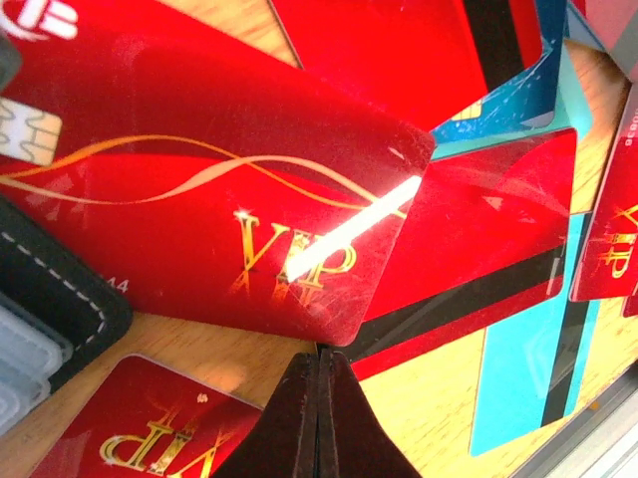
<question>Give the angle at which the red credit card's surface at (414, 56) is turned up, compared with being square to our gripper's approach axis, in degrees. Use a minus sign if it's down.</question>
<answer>7</answer>
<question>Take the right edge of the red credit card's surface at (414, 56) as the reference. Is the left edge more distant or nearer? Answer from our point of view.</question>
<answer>Nearer.</answer>
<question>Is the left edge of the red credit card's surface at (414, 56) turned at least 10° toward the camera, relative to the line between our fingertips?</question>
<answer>Yes.</answer>
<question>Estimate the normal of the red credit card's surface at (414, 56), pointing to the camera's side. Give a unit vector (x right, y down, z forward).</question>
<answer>(0.37, 0.31, -0.87)</answer>
